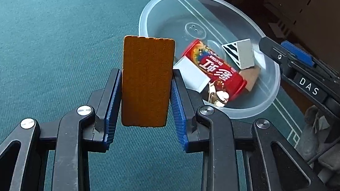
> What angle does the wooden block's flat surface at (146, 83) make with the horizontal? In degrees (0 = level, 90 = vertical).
50 degrees
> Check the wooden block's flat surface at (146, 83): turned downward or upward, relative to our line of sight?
Downward
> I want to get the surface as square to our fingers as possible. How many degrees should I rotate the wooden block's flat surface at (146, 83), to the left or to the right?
Turn it to the right by 1 degree
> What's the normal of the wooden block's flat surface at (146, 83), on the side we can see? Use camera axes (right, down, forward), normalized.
[0.12, 0.39, -0.91]
